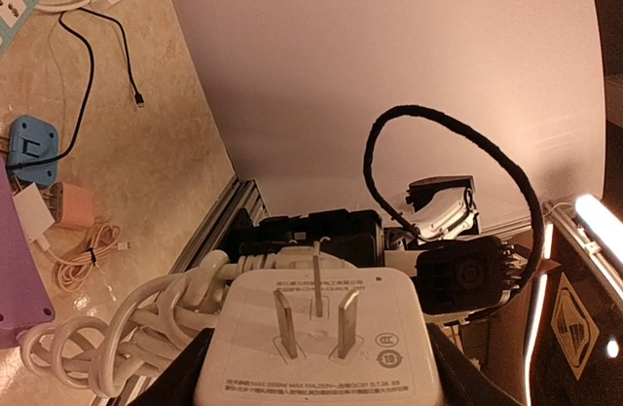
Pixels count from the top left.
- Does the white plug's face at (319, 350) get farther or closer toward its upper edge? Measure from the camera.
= farther
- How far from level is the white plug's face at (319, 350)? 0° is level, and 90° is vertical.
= 76 degrees
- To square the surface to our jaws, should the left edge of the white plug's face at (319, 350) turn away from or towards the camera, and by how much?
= turn it towards the camera by 1 degree
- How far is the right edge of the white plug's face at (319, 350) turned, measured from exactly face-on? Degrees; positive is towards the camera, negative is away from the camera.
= 2
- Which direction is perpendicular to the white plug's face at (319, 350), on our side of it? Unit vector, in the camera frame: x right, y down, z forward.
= [-0.05, -0.86, -0.52]
